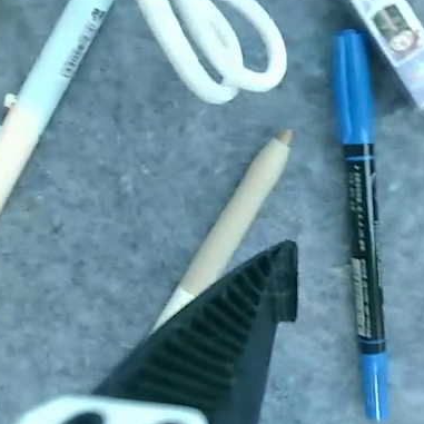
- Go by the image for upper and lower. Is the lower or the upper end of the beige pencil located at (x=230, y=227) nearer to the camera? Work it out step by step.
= Ends: upper (x=291, y=130); lower (x=163, y=334)
Axis, lower to upper (right, down, forward): [0.51, -0.84, -0.18]
Result: the upper end
